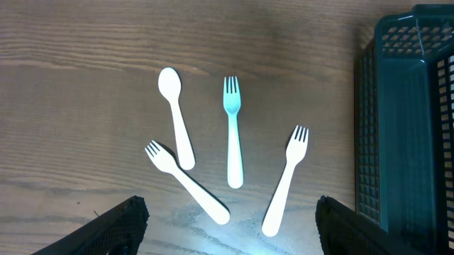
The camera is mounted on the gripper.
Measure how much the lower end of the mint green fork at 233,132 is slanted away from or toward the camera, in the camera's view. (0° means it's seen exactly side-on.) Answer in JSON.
{"direction": "toward", "degrees": 5}
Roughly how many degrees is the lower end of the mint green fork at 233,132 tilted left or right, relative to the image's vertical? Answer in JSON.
{"direction": "right", "degrees": 3}
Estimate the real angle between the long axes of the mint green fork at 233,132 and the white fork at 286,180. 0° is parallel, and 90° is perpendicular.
23°
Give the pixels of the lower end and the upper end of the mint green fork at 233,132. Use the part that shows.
236,188 and 230,76
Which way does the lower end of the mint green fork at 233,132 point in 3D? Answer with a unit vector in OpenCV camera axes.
[0.04, 0.99, -0.11]
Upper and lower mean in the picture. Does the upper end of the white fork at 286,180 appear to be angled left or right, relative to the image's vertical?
Right
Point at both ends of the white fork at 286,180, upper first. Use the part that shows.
304,127 and 266,235
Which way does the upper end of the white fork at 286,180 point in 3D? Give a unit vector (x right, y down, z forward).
[0.35, -0.94, 0.06]
